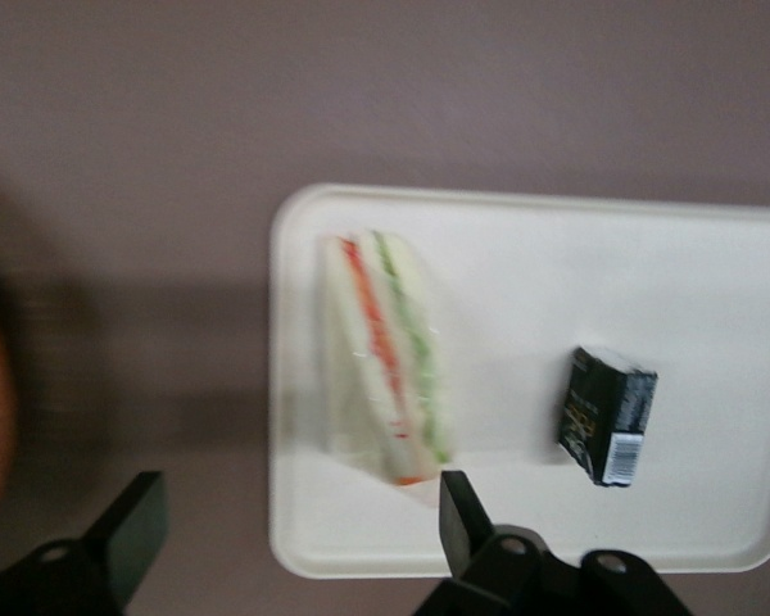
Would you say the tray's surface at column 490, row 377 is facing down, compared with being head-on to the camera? yes
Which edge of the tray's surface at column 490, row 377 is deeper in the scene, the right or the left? right
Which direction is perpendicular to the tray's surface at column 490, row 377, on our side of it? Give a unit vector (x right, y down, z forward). x=0.13, y=0.21, z=-0.97
